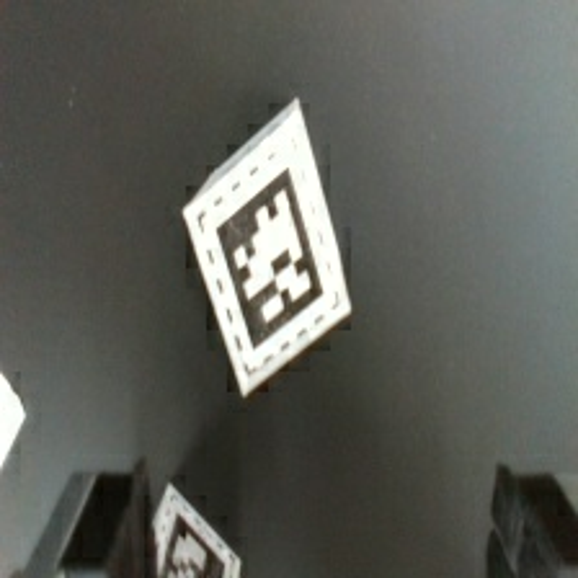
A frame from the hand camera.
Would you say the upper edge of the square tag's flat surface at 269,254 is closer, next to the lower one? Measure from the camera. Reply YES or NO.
YES
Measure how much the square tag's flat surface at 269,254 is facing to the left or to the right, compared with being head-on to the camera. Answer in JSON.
{"direction": "left", "degrees": 4}
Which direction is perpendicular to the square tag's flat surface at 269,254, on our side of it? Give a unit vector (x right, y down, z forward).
x=-0.02, y=0.29, z=-0.96
